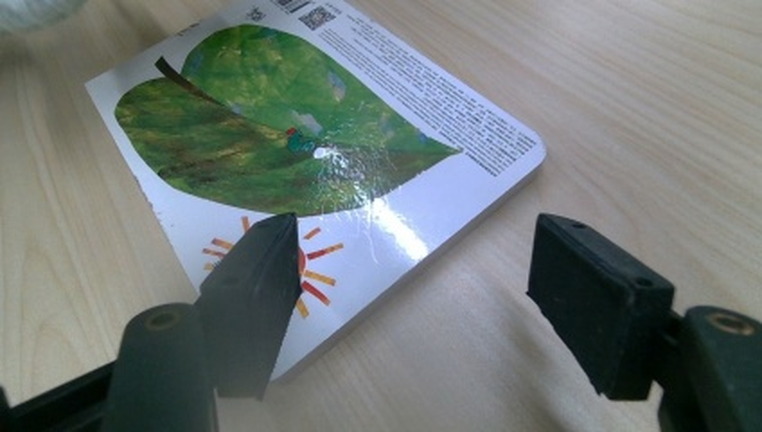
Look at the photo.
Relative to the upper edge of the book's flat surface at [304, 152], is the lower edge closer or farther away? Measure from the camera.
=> Closer
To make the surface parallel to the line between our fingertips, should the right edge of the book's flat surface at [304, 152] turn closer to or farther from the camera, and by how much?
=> Turn it 8 degrees farther from the camera
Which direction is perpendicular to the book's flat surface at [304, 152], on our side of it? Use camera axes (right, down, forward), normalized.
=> [-0.12, -0.49, -0.87]
